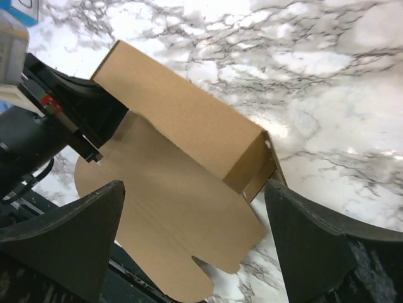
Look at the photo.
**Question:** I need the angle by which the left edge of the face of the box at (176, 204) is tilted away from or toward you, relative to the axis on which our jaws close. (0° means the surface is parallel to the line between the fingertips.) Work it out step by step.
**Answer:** Normal (right, down, forward): [-0.33, -0.16, -0.93]
Line between the fingertips: [1.00, -0.01, -0.01]
Result: 19 deg away from me

